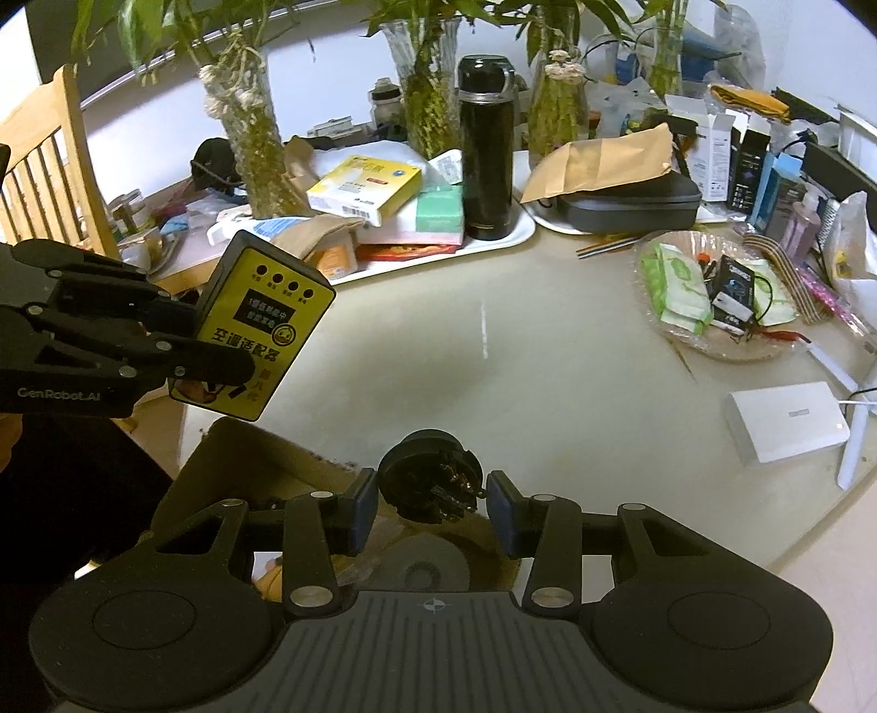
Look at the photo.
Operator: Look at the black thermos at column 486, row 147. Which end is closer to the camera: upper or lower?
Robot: the upper end
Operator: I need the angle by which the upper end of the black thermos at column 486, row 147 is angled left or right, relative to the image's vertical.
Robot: 2 deg left
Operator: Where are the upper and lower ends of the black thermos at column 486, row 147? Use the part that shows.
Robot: column 482, row 55 and column 488, row 241
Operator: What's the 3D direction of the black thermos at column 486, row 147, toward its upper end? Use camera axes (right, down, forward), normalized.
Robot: x=-0.08, y=-0.66, z=-0.75
